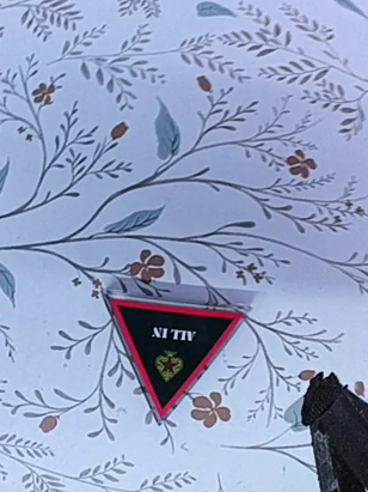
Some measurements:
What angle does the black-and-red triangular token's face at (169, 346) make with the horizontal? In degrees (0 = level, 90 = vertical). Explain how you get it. Normal (right, down, forward): [0.02, -0.07, -1.00]
Up: [0.02, -0.07, -1.00]
Result: 0 deg
